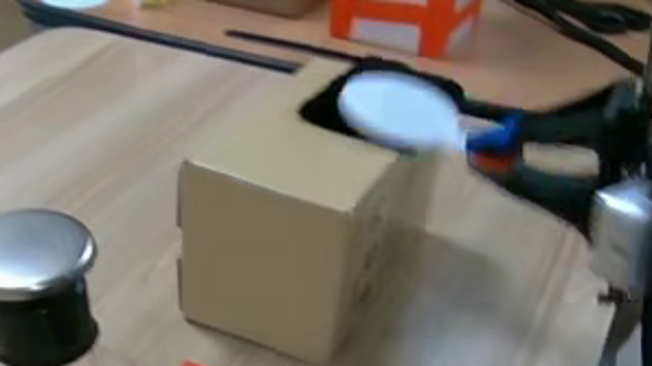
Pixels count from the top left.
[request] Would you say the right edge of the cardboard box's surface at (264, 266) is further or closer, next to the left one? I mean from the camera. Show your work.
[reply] Normal (right, down, forward): [-0.38, 0.40, -0.84]
Result: Closer
